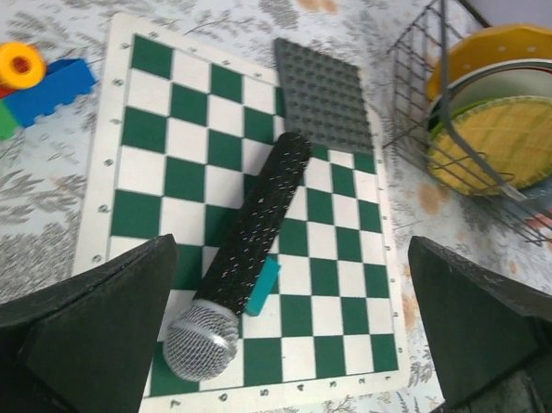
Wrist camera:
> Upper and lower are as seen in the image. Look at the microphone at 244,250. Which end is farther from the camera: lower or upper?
Upper
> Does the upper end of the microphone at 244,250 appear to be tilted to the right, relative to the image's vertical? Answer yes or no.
Yes
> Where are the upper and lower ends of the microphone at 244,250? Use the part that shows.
299,134 and 183,379
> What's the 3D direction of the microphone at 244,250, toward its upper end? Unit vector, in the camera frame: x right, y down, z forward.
x=0.34, y=-0.75, z=0.57
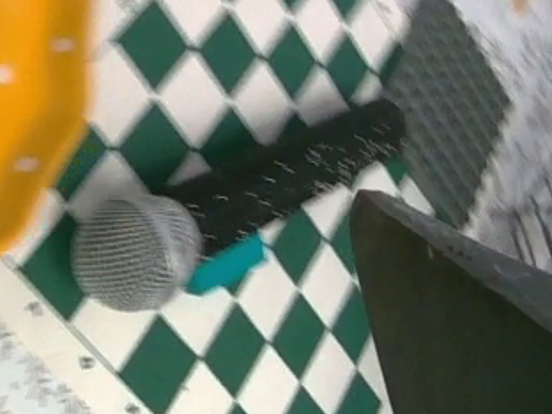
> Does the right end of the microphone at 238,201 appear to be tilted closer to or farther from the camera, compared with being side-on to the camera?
Farther
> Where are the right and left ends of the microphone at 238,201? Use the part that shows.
403,114 and 78,284
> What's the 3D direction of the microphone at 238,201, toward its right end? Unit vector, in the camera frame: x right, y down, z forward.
x=0.58, y=-0.33, z=0.74
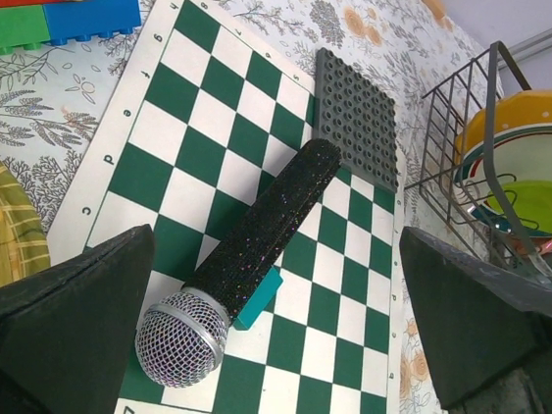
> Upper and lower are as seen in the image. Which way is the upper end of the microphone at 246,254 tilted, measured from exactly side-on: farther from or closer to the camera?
Farther
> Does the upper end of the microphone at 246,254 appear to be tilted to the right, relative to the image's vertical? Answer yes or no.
Yes
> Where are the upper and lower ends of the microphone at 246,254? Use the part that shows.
330,141 and 152,381
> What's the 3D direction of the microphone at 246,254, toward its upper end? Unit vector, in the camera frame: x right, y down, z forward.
x=0.45, y=-0.59, z=0.67
